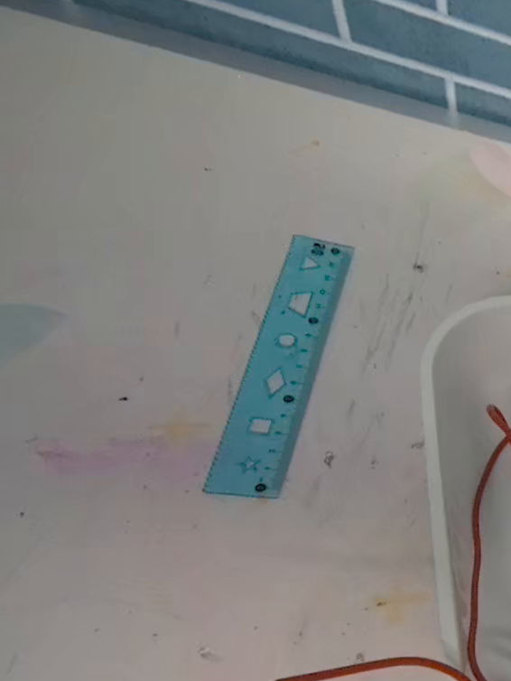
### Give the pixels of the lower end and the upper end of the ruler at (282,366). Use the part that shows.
(241,498) and (321,237)

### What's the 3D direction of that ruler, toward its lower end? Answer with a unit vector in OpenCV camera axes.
x=-0.27, y=0.83, z=-0.49

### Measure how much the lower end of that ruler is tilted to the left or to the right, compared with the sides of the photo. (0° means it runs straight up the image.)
17 degrees to the left

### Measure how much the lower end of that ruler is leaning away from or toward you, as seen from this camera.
29 degrees toward me

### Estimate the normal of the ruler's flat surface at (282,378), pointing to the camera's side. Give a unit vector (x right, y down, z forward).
x=-0.23, y=-0.55, z=-0.80

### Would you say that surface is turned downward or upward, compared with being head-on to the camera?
Upward

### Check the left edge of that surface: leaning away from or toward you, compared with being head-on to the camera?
Away from me

